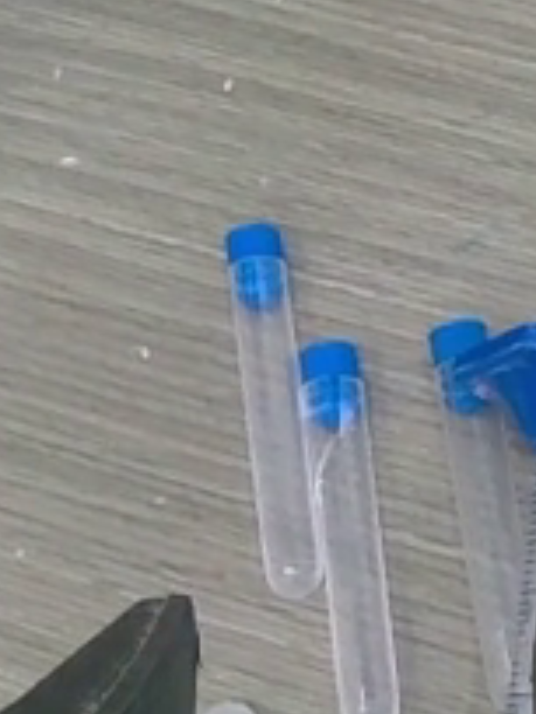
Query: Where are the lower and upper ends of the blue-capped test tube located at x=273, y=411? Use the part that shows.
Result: x=293, y=598 and x=253, y=222
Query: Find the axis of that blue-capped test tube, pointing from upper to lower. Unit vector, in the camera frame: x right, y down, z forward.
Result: (0.10, 0.96, -0.27)
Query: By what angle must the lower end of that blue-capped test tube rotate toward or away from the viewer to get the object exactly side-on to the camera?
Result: Turn it away from the viewer by 14°.
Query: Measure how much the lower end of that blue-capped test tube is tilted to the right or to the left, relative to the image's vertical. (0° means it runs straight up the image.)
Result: To the right by 6°.
